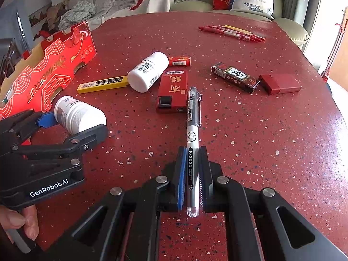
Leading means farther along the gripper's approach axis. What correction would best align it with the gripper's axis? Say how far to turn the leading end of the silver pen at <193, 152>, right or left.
0°
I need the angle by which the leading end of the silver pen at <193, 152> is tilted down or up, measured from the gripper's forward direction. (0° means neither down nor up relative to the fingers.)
35° up
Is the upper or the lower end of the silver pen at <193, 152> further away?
upper
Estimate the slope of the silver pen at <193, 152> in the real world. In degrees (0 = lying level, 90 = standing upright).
1°
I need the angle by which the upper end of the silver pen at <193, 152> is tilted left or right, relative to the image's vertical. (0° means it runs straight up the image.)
0°
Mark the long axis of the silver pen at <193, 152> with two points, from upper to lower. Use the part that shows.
<193, 86> and <193, 217>
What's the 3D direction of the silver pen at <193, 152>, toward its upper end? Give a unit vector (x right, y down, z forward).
[0.08, -0.83, 0.55]
